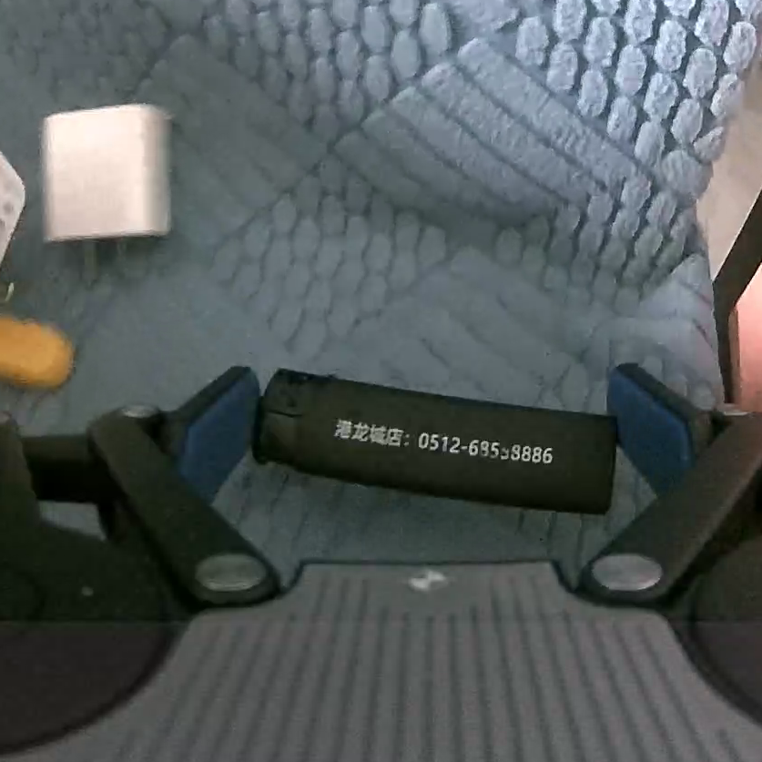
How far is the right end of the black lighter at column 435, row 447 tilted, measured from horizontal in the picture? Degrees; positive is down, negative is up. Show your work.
Ends: right column 615, row 474; left column 256, row 410
Result: 10
